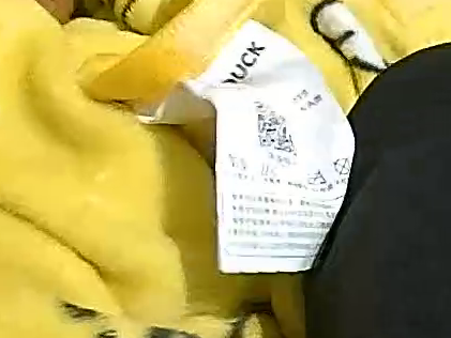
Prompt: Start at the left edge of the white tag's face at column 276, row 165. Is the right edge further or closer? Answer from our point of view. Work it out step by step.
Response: Normal (right, down, forward): x=0.47, y=-0.39, z=-0.79
Result: further

